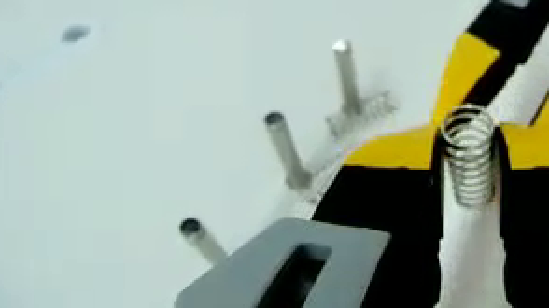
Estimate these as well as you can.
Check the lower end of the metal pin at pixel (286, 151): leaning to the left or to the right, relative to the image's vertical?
right
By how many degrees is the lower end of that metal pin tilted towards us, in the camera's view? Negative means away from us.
-49
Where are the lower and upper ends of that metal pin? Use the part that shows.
(303, 189) and (271, 112)
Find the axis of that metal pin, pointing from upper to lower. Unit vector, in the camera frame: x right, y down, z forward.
[0.25, 0.62, 0.75]
